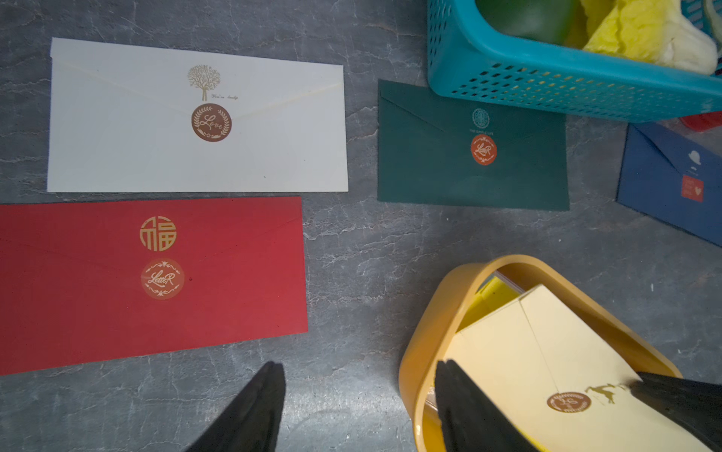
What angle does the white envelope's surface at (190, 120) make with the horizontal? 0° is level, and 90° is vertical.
1 deg.
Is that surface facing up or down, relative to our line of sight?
Up.
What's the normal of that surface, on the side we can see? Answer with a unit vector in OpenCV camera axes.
x=0.21, y=-0.07, z=-0.97
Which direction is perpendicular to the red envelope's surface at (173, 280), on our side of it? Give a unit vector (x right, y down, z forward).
x=0.21, y=-0.05, z=-0.98
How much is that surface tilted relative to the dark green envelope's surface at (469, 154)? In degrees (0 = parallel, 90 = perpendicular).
0 deg.
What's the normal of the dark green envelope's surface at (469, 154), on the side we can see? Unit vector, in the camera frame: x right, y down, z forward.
x=0.21, y=-0.05, z=-0.98
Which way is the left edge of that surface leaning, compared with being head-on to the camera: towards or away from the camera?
Towards.
